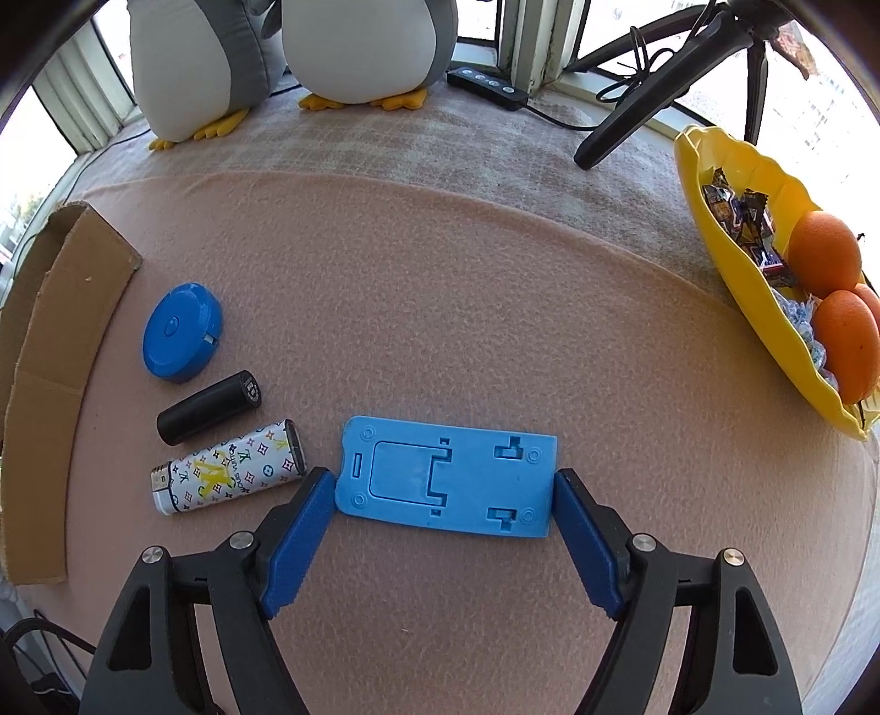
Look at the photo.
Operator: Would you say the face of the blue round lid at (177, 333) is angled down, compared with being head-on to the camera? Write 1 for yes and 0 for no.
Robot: 0
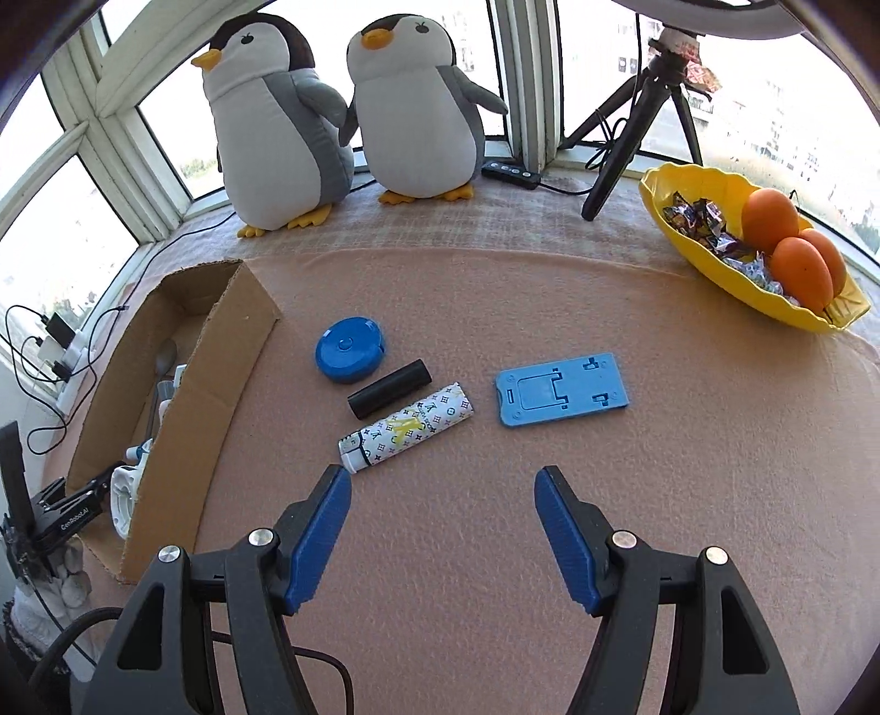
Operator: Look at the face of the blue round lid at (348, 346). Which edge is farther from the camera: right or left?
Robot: the left edge
